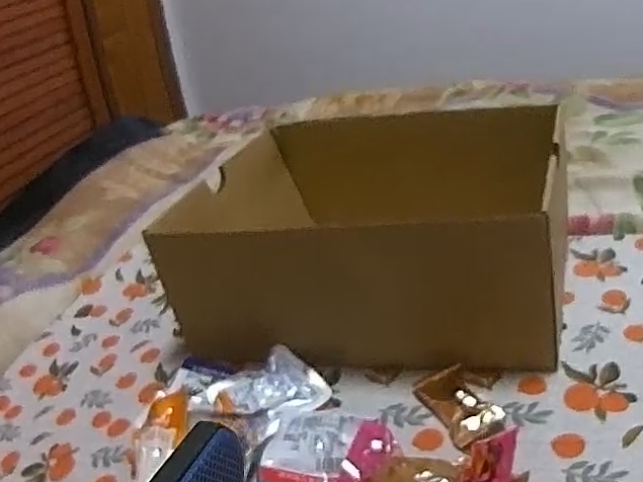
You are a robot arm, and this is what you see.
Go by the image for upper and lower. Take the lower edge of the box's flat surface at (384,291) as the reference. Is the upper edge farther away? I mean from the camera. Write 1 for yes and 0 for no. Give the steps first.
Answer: Normal (right, down, forward): (-0.35, 0.52, -0.78)
Result: 0
